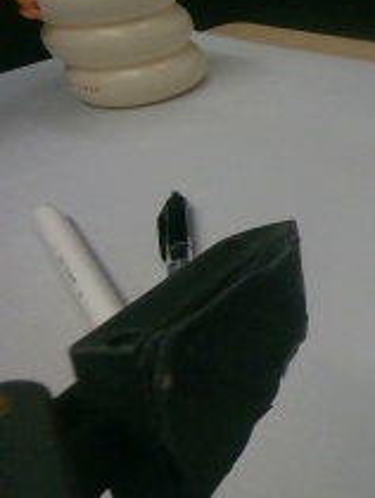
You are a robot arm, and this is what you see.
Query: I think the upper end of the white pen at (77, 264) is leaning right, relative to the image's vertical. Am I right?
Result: no
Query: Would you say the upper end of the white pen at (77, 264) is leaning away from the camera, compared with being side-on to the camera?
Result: yes
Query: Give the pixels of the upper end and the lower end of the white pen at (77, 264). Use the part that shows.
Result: (43, 207) and (110, 319)
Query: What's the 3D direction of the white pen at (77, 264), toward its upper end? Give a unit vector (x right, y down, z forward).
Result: (-0.34, -0.44, 0.83)
